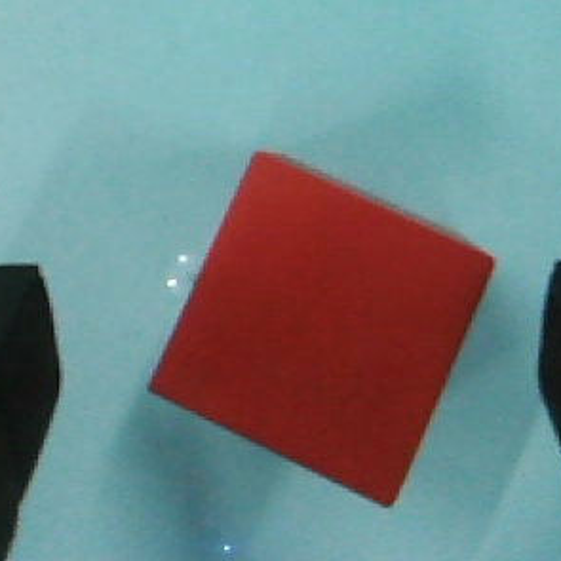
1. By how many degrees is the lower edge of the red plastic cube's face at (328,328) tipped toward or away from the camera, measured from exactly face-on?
6° away.
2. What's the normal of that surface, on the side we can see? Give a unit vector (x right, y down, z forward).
[-0.07, 0.05, -1.00]
